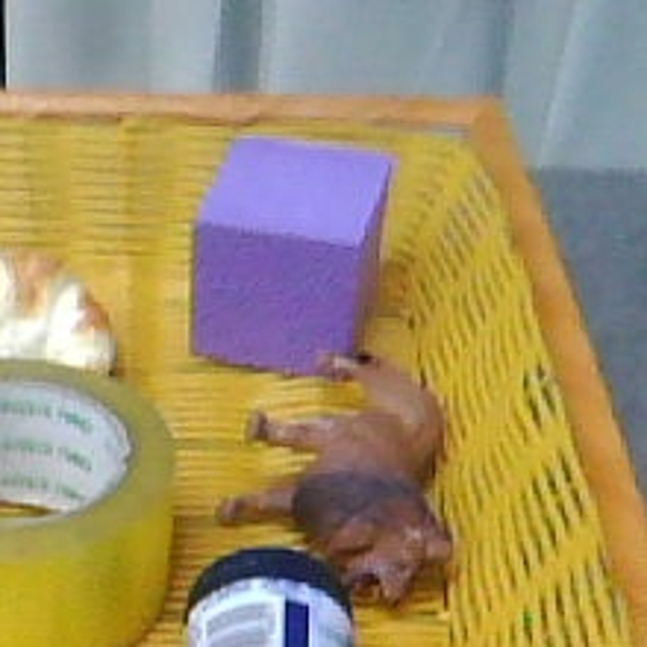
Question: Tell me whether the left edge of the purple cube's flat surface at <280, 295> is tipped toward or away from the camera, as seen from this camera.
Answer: Away.

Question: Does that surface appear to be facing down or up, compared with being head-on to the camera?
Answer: Down.

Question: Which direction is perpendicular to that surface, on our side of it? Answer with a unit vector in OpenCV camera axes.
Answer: (-0.24, 0.54, -0.81)

